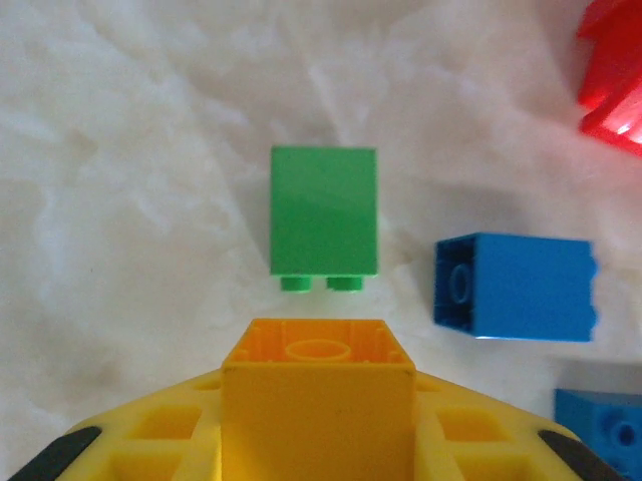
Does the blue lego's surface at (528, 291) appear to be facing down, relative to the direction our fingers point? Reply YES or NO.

NO

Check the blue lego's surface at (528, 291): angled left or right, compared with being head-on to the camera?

right

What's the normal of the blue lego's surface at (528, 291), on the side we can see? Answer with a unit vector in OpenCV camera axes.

x=0.10, y=-0.10, z=-0.99

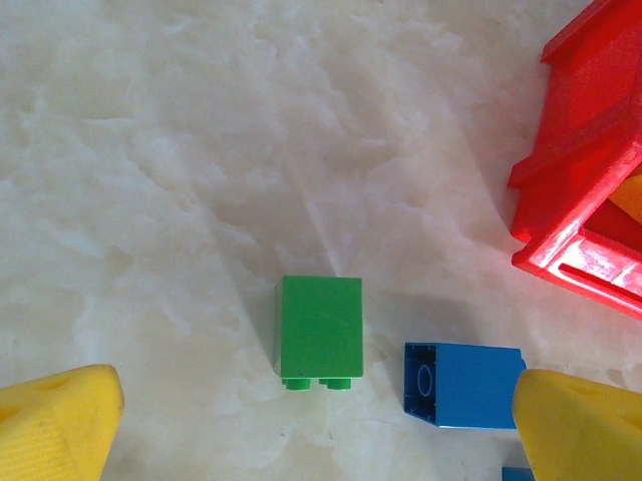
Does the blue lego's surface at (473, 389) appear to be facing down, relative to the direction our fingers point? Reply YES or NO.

NO

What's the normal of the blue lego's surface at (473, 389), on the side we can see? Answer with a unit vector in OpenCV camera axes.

x=0.20, y=-0.25, z=-0.95

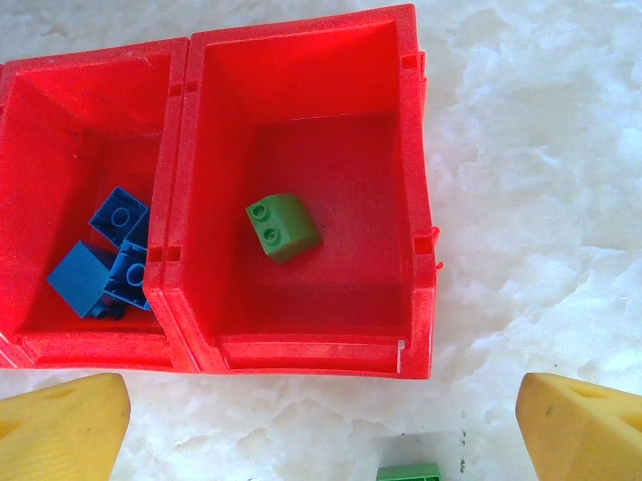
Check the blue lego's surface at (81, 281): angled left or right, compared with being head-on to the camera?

left

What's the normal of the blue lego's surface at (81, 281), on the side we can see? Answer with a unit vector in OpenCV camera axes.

x=-0.13, y=-0.24, z=-0.96

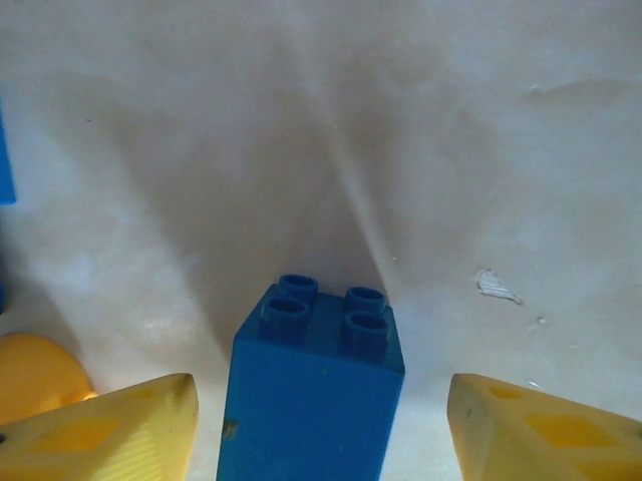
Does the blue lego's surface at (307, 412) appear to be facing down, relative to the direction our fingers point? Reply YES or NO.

NO

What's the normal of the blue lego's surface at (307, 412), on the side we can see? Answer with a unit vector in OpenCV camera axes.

x=-0.08, y=0.17, z=-0.98

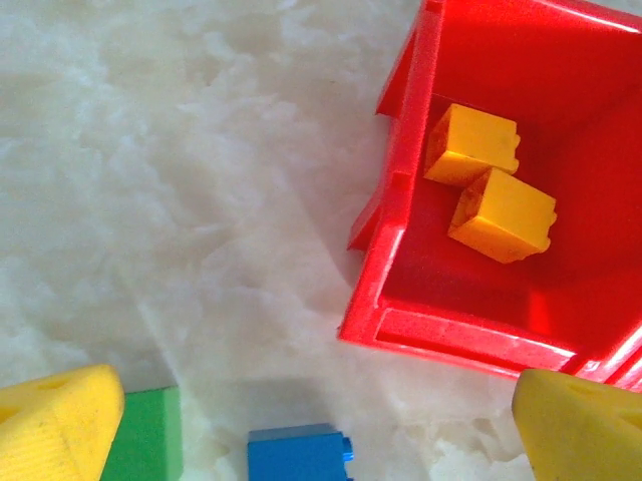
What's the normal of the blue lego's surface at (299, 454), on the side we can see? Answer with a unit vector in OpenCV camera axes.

x=0.14, y=-0.34, z=-0.93

